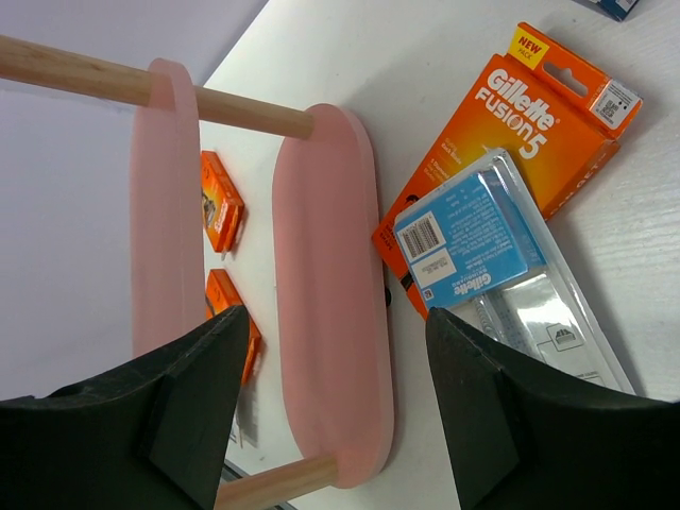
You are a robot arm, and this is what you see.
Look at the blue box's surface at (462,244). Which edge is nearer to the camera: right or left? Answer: The right edge.
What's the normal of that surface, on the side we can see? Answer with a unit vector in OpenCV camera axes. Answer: x=-0.71, y=0.12, z=-0.69
